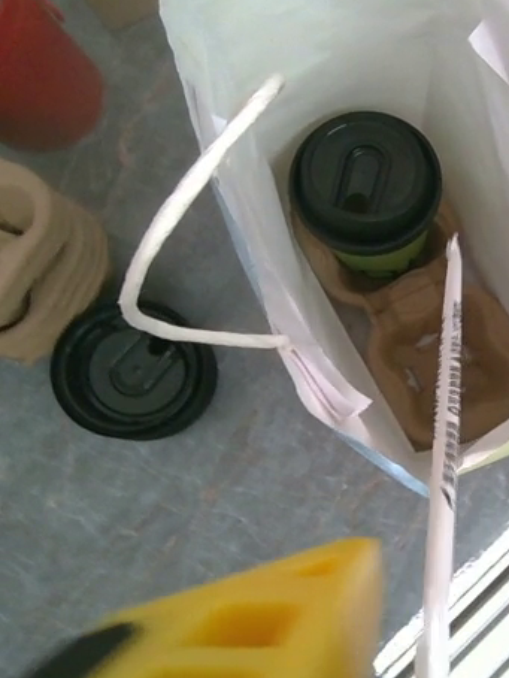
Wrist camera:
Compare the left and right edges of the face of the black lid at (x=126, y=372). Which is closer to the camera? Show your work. Normal (right, down, forward): (-0.10, -0.04, -0.99)
Result: right
